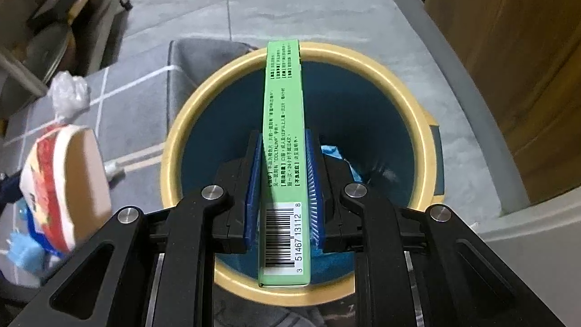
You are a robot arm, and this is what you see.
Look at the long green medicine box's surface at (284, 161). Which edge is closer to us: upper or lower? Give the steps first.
Normal (right, down, forward): [-0.02, -0.41, -0.91]
Result: lower
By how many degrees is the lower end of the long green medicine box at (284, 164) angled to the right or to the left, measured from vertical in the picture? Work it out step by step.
Ends: lower (289, 286); upper (279, 40)
Result: 2 deg right
